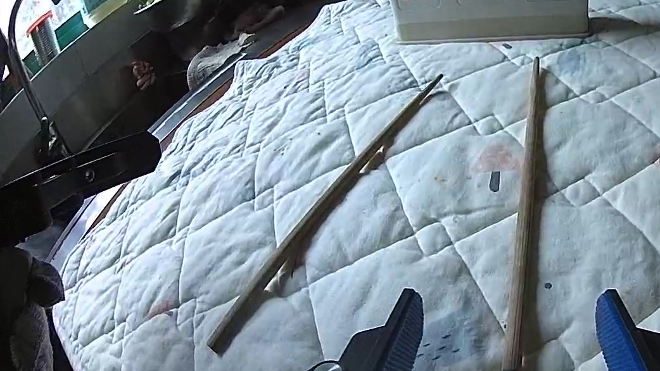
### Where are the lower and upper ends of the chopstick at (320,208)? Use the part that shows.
(212,349) and (445,77)

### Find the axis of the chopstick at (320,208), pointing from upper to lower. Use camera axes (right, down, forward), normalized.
[-0.62, 0.66, -0.43]

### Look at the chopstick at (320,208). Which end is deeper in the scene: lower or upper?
The upper end.

